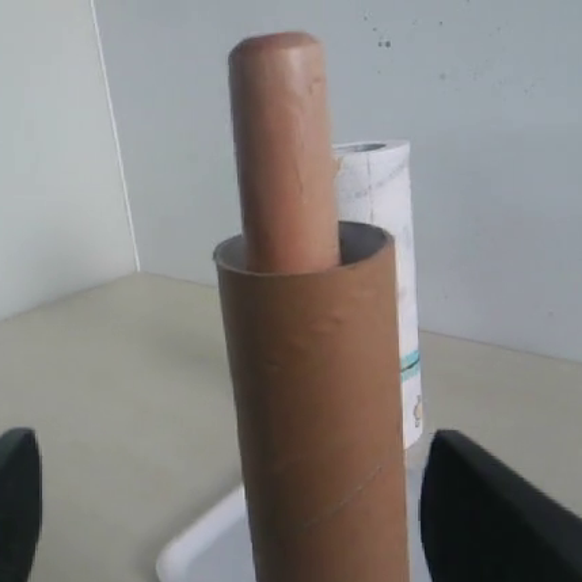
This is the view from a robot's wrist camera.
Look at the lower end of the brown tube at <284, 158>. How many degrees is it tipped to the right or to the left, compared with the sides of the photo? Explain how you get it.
Ends: lower <292, 273>; upper <274, 34>
Result: to the right by 4°
